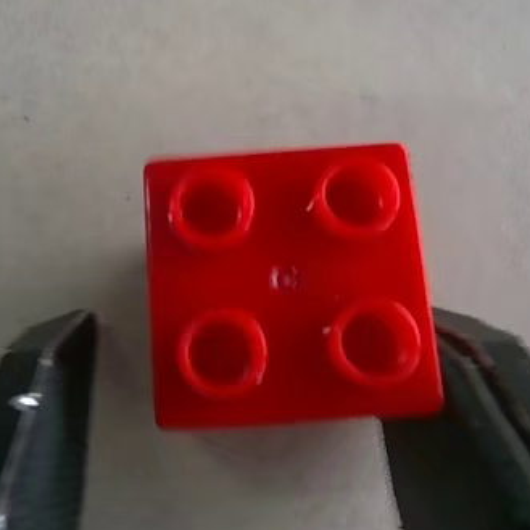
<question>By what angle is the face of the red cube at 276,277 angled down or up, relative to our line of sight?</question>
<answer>10 deg up</answer>
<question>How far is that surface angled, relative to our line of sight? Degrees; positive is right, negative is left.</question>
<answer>4</answer>
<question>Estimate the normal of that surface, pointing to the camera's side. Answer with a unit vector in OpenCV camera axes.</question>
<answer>(0.05, -0.19, -0.98)</answer>
